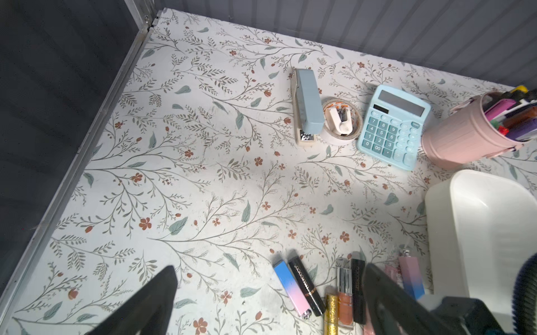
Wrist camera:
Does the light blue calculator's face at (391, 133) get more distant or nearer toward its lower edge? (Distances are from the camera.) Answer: Nearer.
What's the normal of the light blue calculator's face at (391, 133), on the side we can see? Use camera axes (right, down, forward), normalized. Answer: [0.06, -0.22, -0.97]
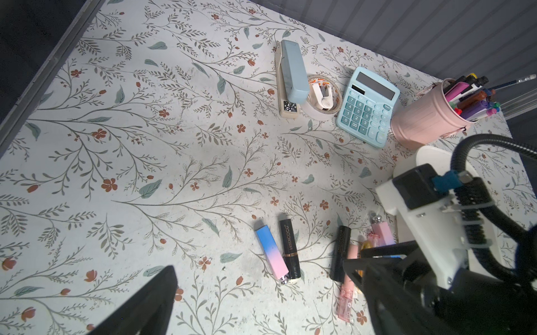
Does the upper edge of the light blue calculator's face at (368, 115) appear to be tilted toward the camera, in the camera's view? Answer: No.
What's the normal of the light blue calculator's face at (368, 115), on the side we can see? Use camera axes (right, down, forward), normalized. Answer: [0.22, -0.22, -0.95]
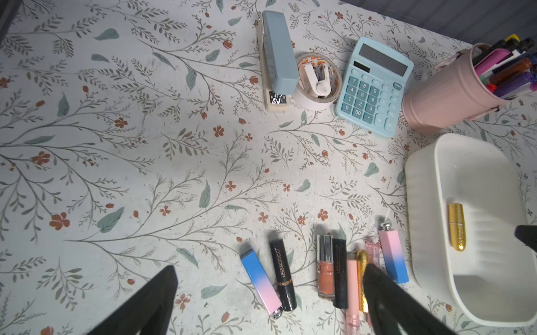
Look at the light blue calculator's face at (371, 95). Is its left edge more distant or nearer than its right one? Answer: Nearer.
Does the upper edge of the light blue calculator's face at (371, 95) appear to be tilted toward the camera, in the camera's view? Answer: No.
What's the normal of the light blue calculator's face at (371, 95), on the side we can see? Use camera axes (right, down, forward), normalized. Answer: [0.18, -0.13, -0.98]
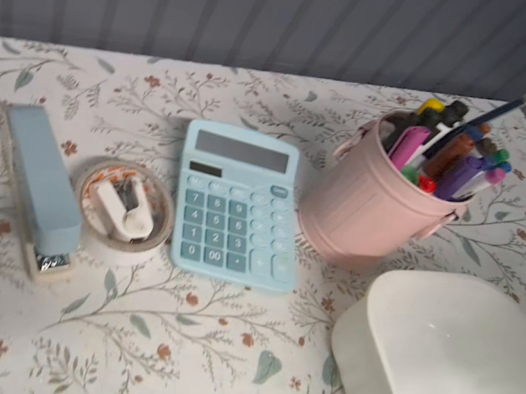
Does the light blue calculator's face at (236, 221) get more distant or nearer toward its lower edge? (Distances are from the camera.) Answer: Nearer.
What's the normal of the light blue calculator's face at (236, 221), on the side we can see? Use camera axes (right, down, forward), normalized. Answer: [0.49, -0.45, -0.75]
